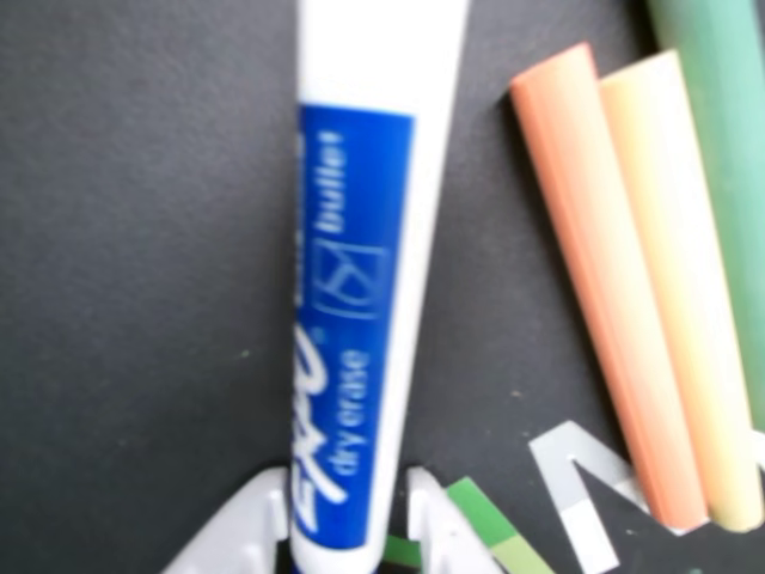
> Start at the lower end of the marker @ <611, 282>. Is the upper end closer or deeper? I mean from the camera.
closer
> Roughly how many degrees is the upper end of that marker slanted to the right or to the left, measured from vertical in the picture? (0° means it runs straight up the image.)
16° left
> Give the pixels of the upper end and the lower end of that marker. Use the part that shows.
<545, 61> and <681, 529>
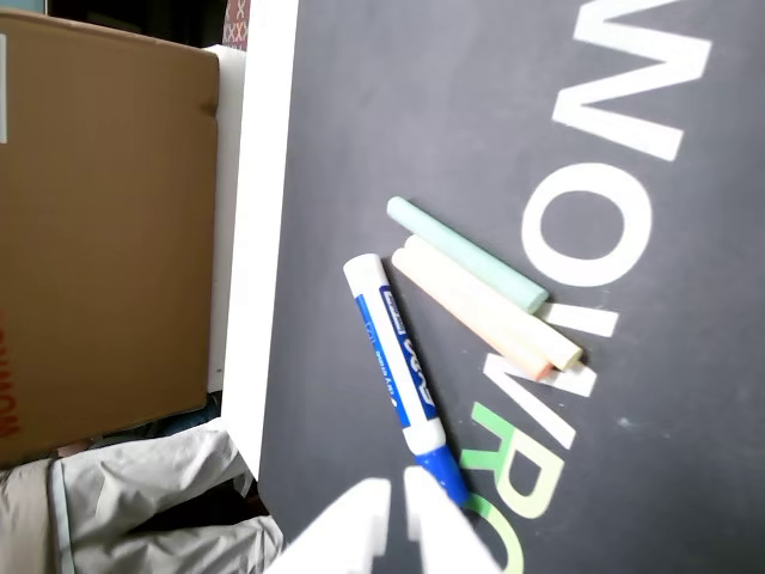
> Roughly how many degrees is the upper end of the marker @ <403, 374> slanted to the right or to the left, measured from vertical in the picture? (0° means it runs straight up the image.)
21° left
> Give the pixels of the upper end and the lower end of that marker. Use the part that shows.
<357, 256> and <457, 510>
